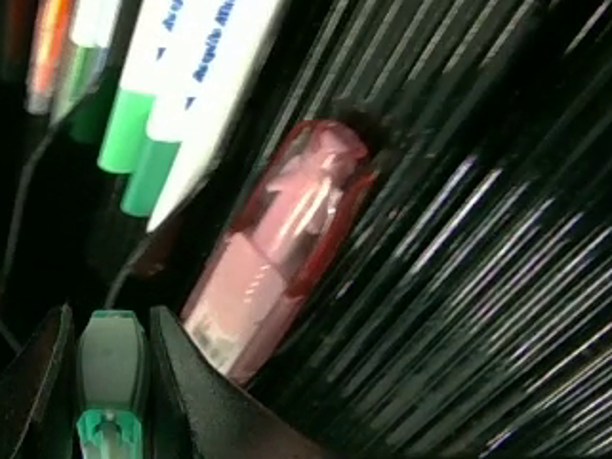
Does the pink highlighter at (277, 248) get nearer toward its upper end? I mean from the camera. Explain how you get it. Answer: Ends: upper (349, 128); lower (207, 365)
Axis, lower to upper (right, down, forward): (0.42, -0.70, -0.58)
Result: Yes
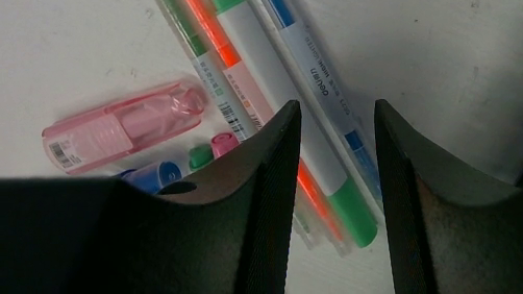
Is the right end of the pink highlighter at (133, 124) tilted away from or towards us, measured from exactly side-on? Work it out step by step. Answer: Ends: right (205, 96); left (47, 158)
Axis, left to right (right, down, forward): (0.86, -0.29, -0.42)
Result: Towards us
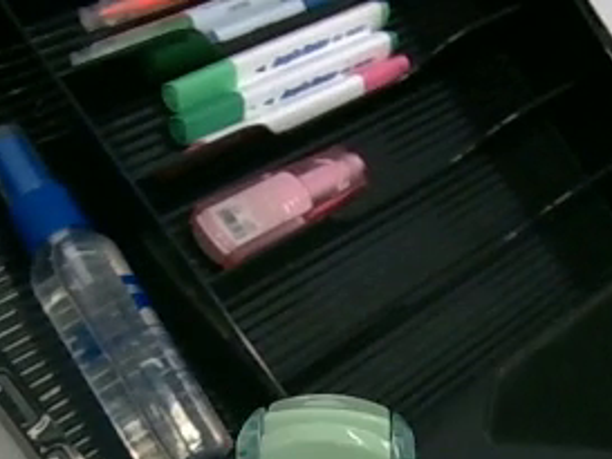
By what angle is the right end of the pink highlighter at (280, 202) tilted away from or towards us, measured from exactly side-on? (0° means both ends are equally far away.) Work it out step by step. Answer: Ends: right (362, 160); left (199, 244)
Axis, left to right (right, down, forward): (0.69, -0.36, 0.62)
Result: 38° away from us
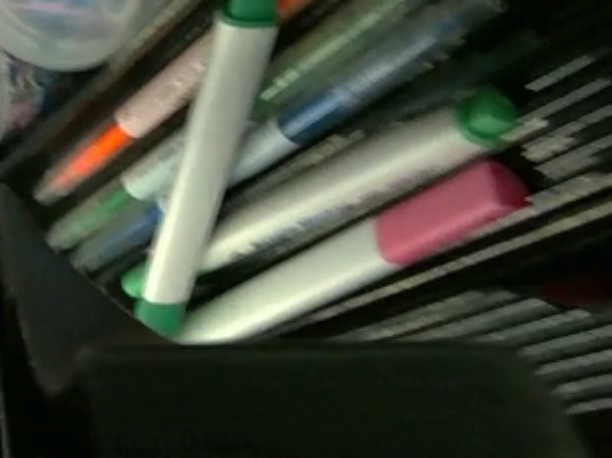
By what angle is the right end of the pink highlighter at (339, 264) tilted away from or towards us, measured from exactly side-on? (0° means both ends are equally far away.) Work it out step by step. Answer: Ends: right (515, 174); left (181, 345)
Axis, left to right (right, down, forward): (0.67, -0.42, -0.62)
Result: 39° towards us
